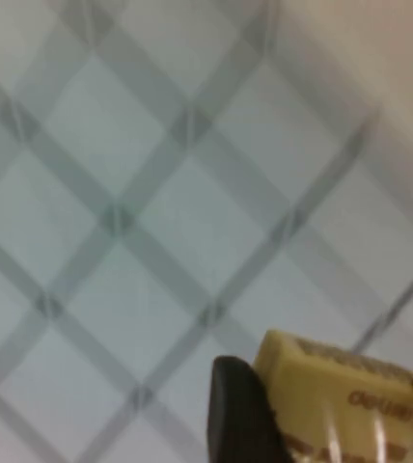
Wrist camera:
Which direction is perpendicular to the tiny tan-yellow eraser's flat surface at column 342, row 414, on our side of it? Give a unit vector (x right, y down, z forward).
[0.26, 0.03, -0.96]
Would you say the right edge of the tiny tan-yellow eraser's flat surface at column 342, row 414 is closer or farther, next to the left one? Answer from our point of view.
farther
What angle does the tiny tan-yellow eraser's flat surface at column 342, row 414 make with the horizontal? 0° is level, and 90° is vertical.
8°
